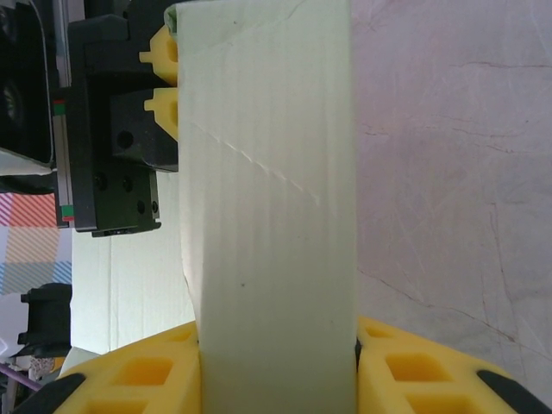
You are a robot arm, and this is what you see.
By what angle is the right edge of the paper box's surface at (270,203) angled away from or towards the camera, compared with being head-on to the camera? 3° towards
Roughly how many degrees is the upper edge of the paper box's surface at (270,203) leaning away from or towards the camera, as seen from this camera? 3° away
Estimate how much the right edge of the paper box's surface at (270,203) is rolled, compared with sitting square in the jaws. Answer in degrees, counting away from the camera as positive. -2
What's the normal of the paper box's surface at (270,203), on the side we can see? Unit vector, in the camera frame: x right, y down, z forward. x=-0.03, y=-0.04, z=-1.00
